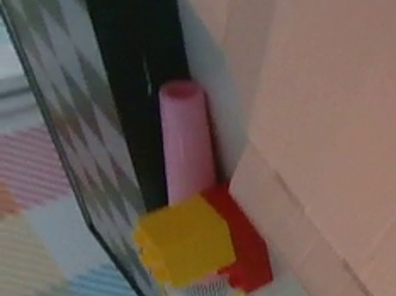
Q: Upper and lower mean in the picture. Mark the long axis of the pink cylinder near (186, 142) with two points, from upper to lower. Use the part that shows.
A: (181, 80) and (191, 202)
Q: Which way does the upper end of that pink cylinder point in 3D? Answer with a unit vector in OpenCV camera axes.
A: x=-0.03, y=-0.82, z=-0.57
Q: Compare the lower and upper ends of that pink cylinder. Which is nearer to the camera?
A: the upper end
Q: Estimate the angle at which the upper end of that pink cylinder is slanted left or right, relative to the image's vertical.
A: 5 degrees left
